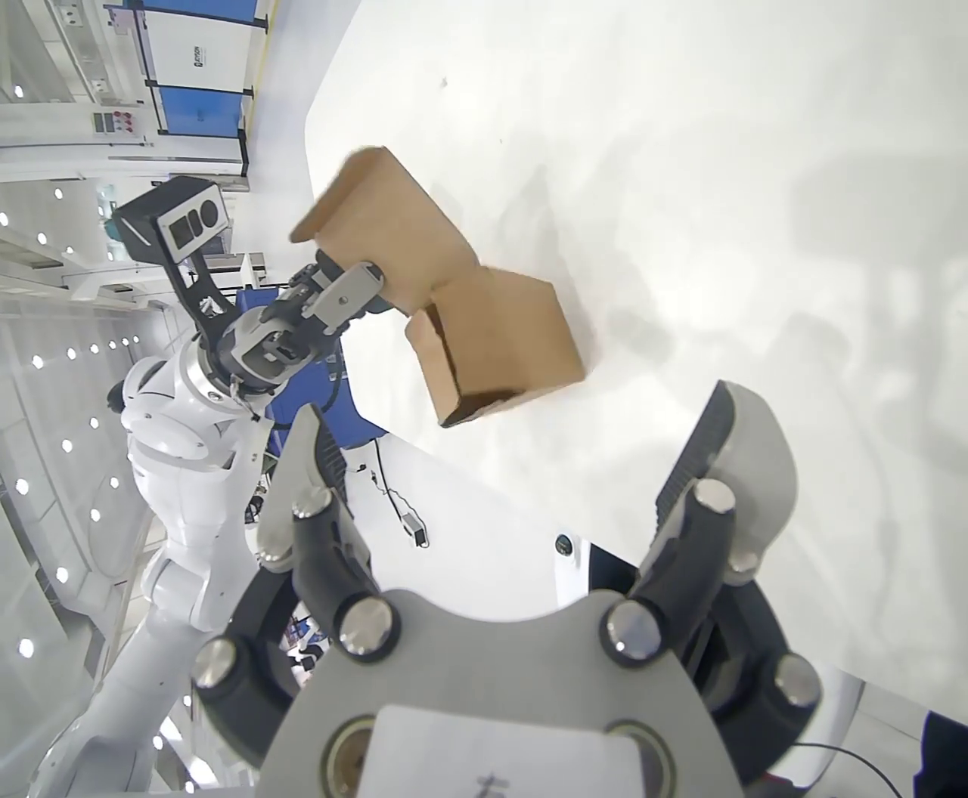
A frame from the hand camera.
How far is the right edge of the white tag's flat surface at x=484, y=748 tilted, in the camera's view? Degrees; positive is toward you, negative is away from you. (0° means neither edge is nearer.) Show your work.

Normal (right, down, forward): [0.00, -0.79, -0.61]
Result: 0

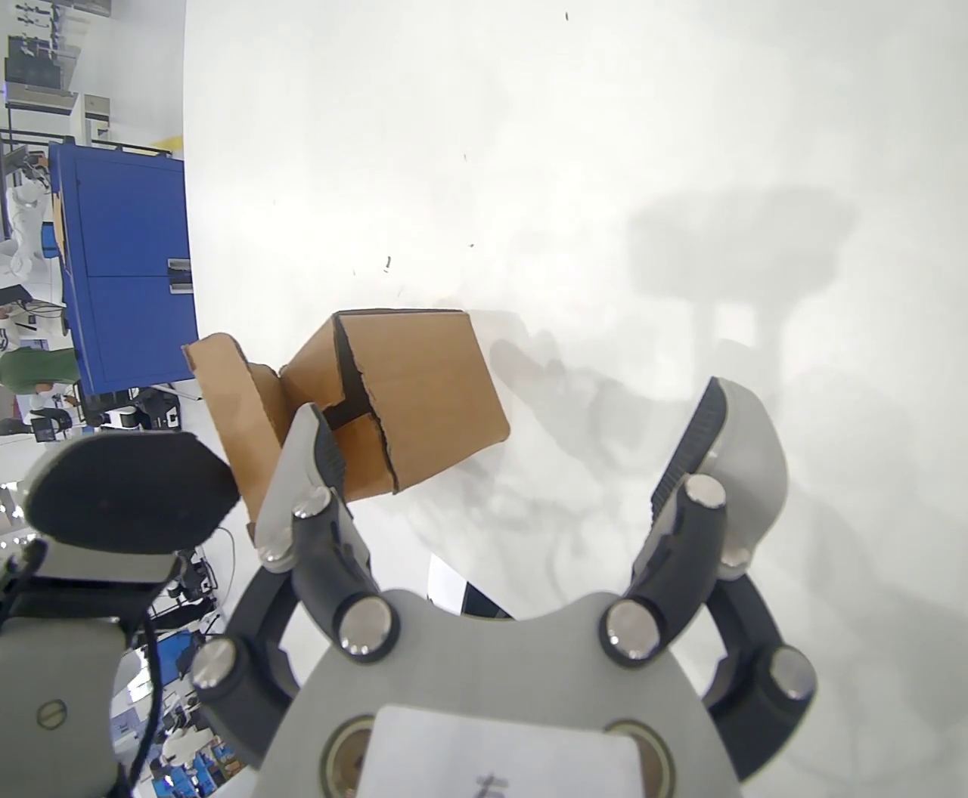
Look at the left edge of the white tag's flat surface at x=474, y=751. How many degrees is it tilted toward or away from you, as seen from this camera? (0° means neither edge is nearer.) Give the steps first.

Normal (right, down, forward): [-0.02, -0.72, -0.70]
Result: Away from me by 3°.

